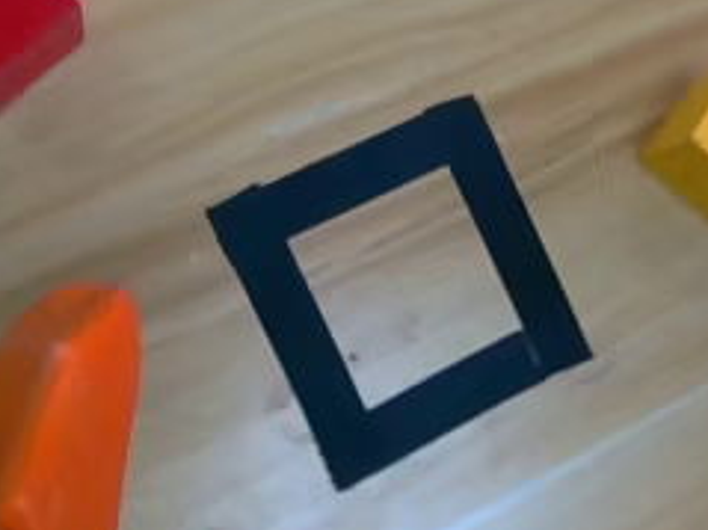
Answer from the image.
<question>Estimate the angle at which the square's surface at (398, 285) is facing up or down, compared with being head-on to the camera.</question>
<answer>5 degrees up</answer>
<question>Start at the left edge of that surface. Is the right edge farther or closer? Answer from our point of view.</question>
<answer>Farther</answer>
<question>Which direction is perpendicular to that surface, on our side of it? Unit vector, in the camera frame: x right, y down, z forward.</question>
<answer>x=0.19, y=-0.10, z=-0.98</answer>
